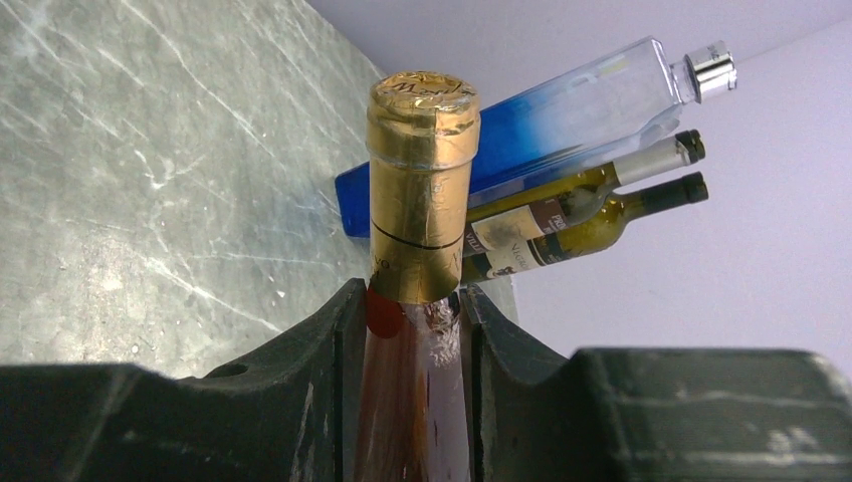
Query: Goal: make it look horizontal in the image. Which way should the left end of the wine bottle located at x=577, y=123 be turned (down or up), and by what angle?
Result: Turn it 25 degrees up
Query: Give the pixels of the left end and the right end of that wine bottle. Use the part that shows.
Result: x=456, y=179 and x=730, y=52
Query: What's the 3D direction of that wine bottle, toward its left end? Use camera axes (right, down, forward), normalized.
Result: [-0.83, 0.34, 0.45]
